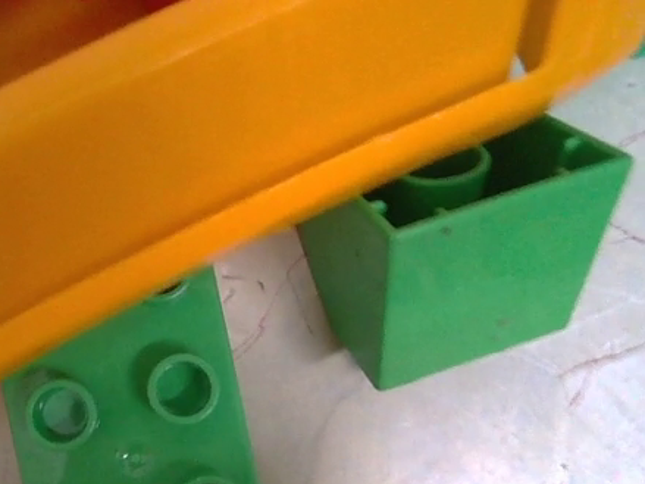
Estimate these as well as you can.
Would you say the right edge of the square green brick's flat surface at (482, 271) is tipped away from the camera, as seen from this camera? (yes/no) Yes
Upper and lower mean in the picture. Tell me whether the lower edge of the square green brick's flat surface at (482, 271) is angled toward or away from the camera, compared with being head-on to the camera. Away
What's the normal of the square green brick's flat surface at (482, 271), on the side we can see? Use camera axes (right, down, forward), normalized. [0.39, 0.52, -0.76]
